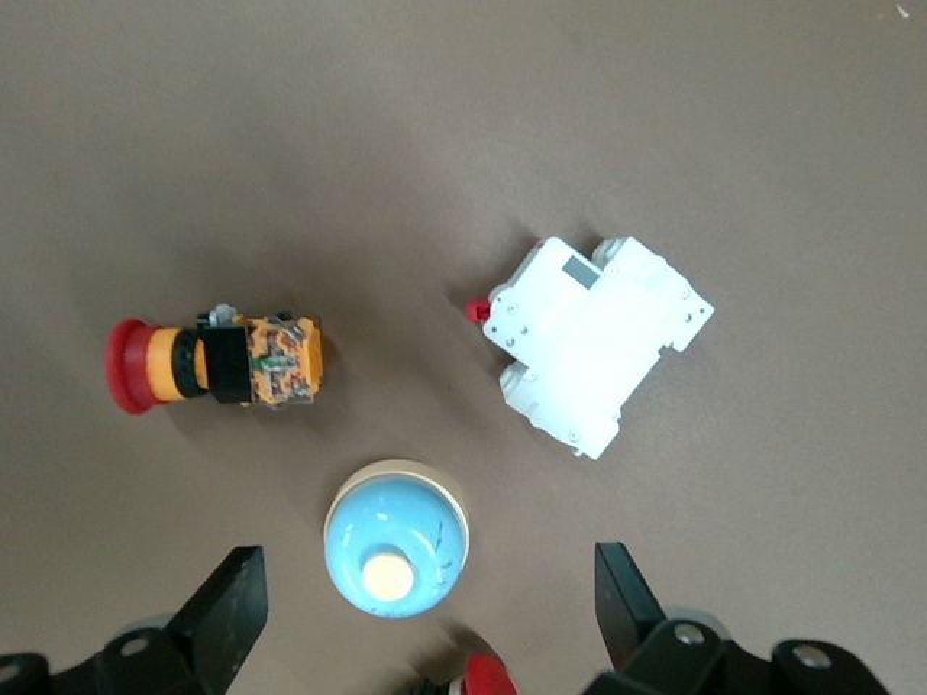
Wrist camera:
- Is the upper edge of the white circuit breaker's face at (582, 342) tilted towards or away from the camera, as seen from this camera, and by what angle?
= 8° towards the camera.
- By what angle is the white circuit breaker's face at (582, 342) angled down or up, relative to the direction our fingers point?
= 2° down.
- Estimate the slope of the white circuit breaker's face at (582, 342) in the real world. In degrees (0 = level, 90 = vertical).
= 0°.
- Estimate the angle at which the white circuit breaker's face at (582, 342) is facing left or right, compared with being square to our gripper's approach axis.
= 0°.
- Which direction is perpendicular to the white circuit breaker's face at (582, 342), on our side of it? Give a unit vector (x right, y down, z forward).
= (0.00, 0.15, -0.99)
